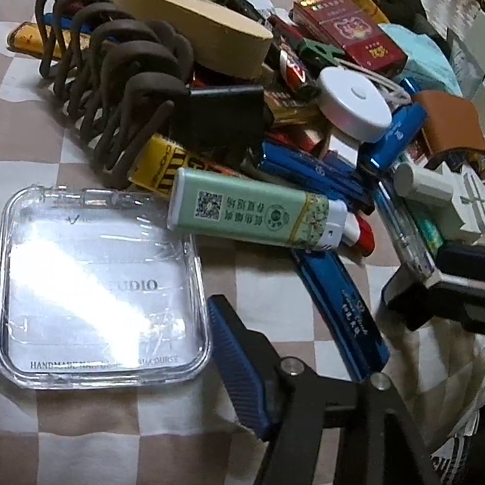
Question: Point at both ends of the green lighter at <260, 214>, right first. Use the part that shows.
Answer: <349, 231> and <169, 198>

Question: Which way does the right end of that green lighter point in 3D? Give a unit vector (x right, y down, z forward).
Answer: [0.88, 0.13, 0.46]

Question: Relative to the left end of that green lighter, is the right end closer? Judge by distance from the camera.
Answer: no

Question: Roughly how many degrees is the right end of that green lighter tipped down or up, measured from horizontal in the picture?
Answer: 11 deg down

